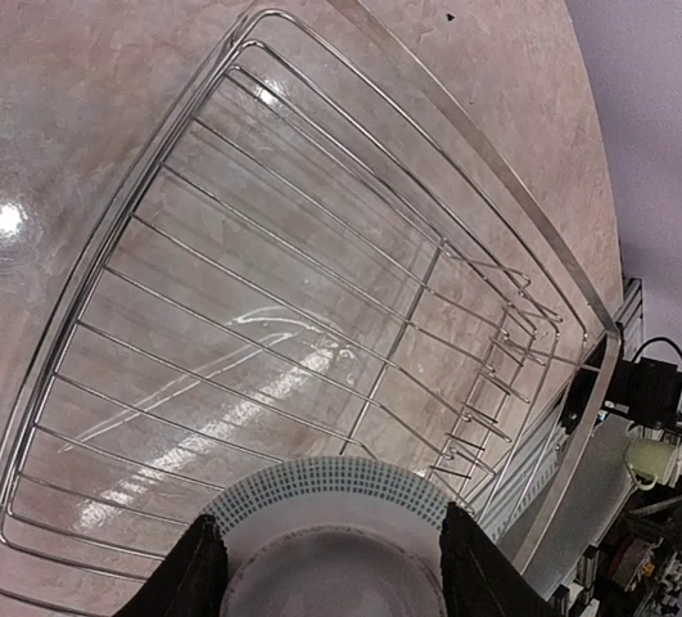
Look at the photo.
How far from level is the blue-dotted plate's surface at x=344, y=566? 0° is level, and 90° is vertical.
53°
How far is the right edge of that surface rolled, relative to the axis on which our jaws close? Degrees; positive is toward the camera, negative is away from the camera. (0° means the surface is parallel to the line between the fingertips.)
-4
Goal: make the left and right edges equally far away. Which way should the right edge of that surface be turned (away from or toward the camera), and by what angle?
turn it toward the camera by 5°
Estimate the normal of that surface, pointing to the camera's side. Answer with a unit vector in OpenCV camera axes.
(0.07, -0.59, -0.80)
